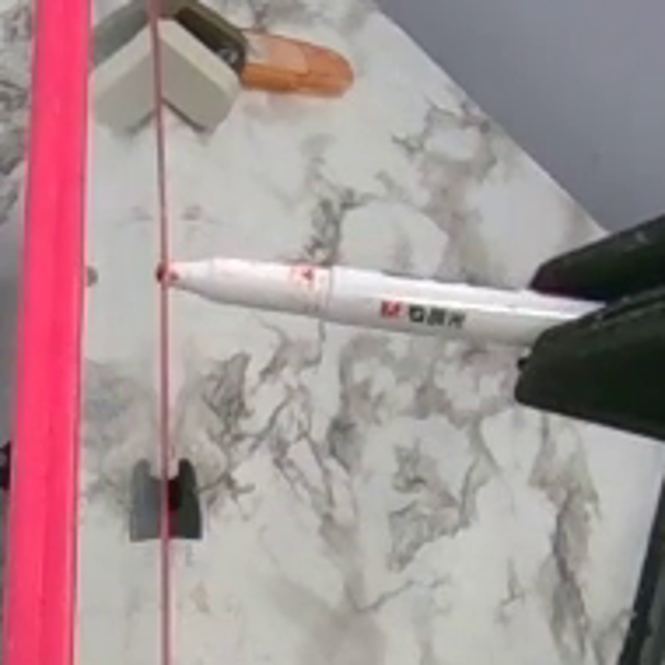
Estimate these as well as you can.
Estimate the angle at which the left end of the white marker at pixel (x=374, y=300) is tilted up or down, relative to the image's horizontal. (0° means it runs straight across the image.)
7° up.
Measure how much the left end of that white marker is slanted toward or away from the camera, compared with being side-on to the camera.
6° toward.
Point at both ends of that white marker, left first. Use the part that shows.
(x=162, y=274) and (x=593, y=328)
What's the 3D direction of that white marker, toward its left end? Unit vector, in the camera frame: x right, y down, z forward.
(-0.99, -0.13, -0.08)
